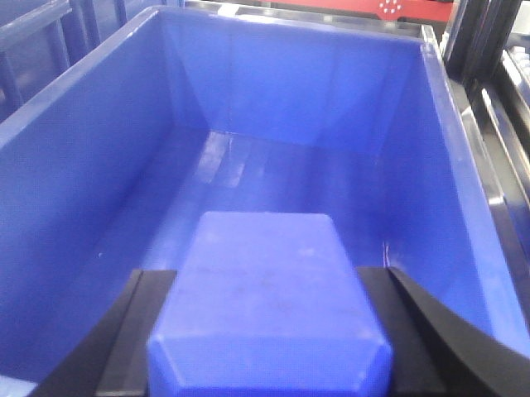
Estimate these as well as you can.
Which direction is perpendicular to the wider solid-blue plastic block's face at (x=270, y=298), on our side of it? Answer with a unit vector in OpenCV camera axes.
[0.00, -0.92, -0.39]
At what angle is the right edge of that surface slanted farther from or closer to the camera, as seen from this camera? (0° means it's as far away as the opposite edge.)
1° farther.
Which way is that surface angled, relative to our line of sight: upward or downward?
Up.
